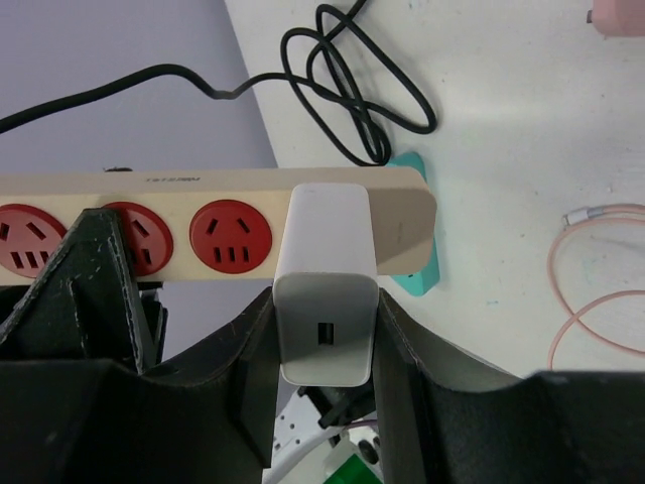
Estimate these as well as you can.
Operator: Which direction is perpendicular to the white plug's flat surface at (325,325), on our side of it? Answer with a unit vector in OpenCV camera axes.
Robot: x=-0.02, y=0.50, z=-0.87
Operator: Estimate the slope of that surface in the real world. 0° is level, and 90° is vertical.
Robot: 55°
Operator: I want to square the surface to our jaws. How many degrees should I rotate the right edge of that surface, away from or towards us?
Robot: 0°
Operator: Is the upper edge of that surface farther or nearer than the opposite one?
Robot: nearer
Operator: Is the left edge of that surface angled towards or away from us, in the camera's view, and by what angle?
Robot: away from us by 1°
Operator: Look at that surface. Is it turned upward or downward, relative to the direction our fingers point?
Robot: upward
